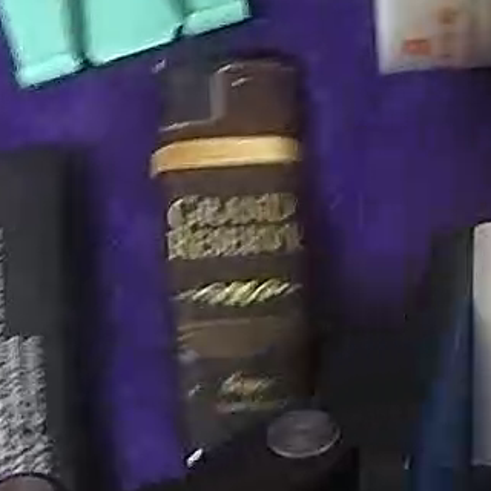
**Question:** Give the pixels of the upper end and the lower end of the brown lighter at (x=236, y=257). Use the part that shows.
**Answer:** (x=236, y=54) and (x=247, y=459)

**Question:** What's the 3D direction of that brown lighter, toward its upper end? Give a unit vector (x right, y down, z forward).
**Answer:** x=-0.01, y=-0.96, z=0.28

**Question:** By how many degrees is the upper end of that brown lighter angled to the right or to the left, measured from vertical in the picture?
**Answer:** 2 degrees to the left

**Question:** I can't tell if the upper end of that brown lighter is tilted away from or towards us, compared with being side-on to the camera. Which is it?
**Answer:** Away from us

